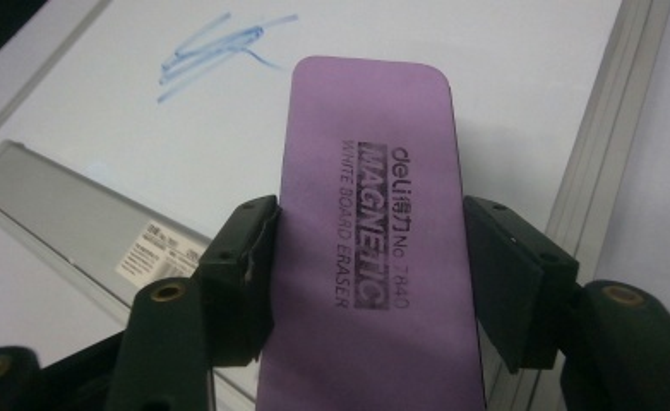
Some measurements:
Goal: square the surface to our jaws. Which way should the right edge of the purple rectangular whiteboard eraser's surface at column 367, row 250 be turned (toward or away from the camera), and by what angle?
0 deg
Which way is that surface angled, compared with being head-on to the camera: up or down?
up
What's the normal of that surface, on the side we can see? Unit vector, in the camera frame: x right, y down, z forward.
(0.01, -0.38, -0.93)
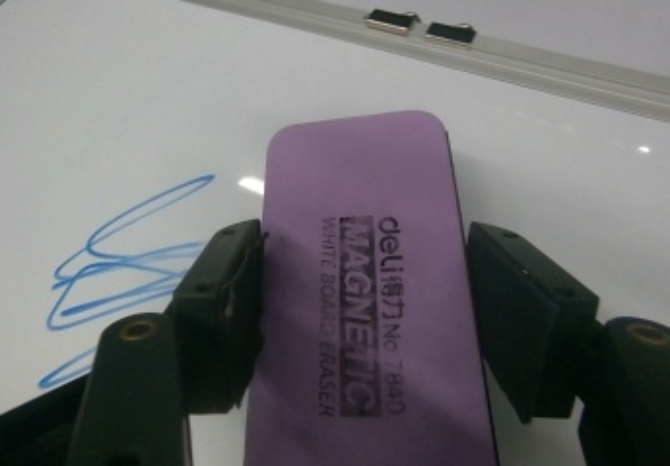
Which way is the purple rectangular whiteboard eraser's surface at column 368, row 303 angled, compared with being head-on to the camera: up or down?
up
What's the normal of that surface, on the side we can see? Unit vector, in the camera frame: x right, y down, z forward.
(-0.13, -0.39, -0.91)
